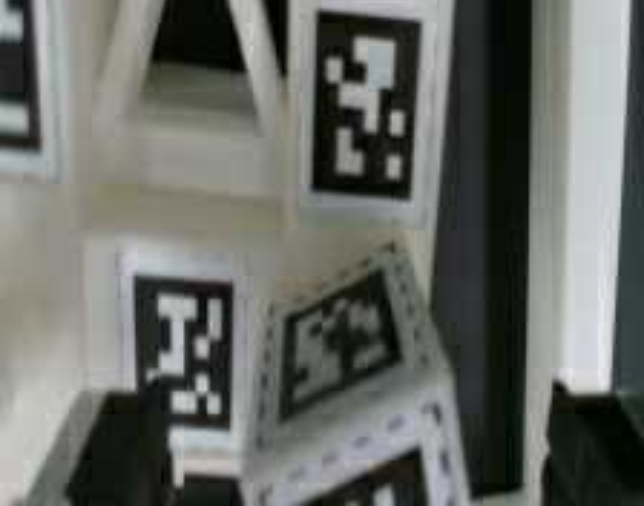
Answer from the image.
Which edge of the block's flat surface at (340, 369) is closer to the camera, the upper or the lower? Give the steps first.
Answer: Normal (right, down, forward): [-0.30, -0.88, -0.38]
Result: lower
